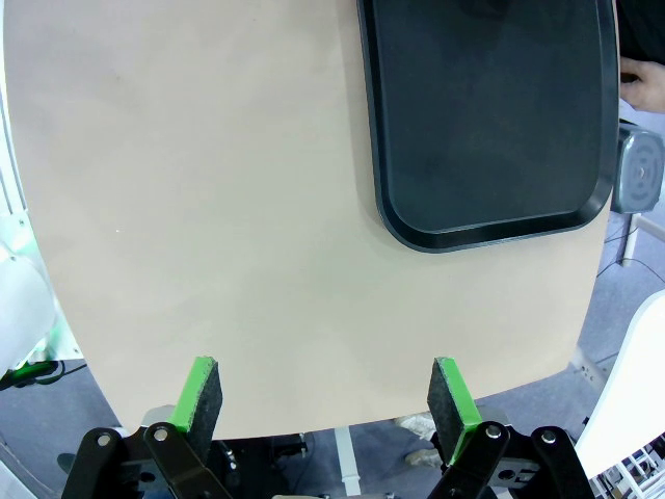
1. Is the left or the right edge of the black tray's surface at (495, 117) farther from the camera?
Right.
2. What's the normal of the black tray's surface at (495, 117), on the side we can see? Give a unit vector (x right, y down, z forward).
x=0.12, y=0.40, z=-0.91
